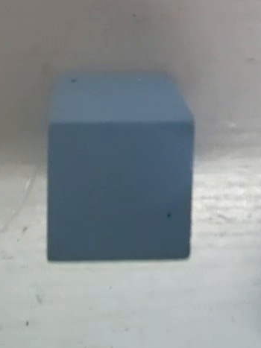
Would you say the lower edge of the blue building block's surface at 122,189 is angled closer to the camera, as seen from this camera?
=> no
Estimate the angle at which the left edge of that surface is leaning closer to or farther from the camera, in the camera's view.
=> closer by 4 degrees
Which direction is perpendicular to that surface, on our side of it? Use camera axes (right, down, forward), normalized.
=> (0.07, 0.44, -0.89)
